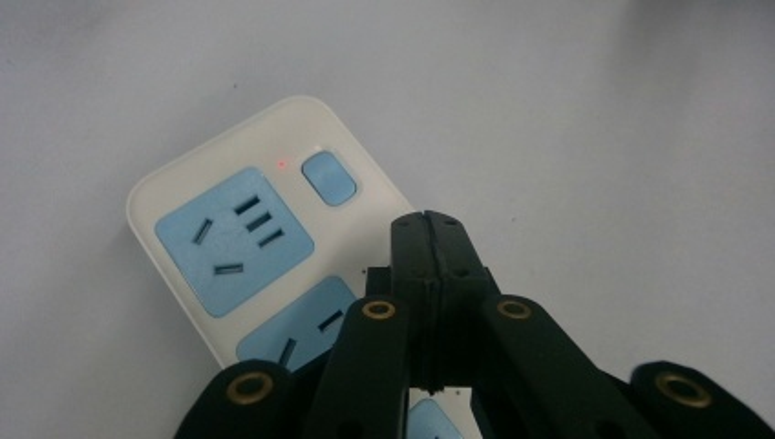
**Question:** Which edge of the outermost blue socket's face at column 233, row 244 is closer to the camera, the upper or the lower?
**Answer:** the lower edge

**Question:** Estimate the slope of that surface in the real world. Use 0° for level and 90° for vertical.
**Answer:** 0 deg

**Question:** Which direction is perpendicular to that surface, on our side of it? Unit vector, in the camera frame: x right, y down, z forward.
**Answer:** [0.13, -0.33, -0.94]

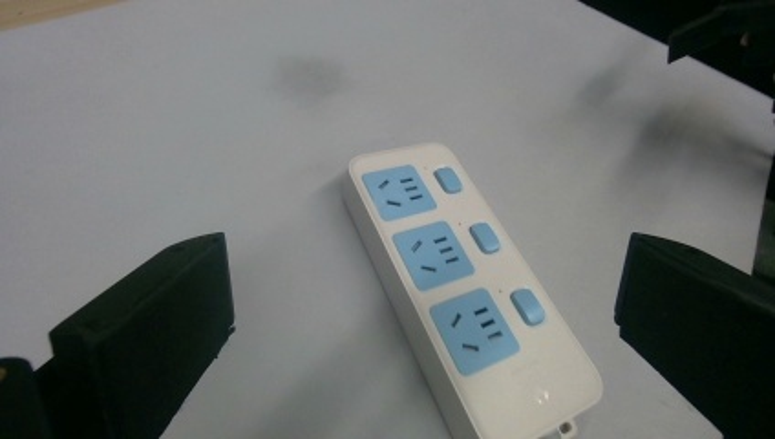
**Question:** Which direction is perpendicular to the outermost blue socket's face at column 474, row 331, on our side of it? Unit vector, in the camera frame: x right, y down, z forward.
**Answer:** [0.20, -0.56, -0.80]

